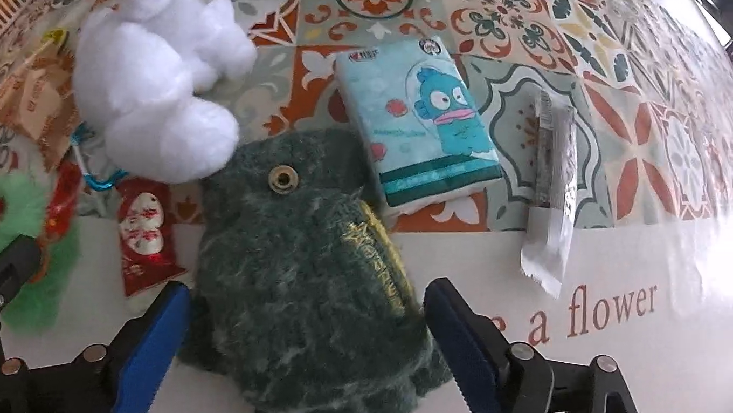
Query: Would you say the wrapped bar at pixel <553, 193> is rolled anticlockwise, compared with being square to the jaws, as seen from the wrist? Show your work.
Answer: Ends: upper <558, 91>; lower <534, 293>
Axis, lower to upper (right, down, forward): x=0.34, y=-0.90, z=0.26
Fingers: x=-0.17, y=-0.30, z=0.94
Result: No
